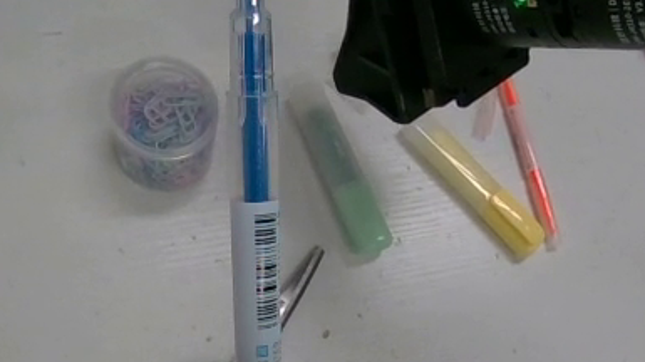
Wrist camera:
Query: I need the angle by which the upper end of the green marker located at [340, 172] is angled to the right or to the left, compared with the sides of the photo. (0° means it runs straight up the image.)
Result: 24 degrees left
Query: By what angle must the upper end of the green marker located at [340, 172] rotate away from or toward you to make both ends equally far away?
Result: turn it 21 degrees toward me
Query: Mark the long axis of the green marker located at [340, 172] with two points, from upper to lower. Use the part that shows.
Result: [301, 85] and [378, 256]
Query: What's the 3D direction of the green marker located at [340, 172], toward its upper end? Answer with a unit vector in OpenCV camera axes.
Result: (-0.39, -0.85, 0.35)
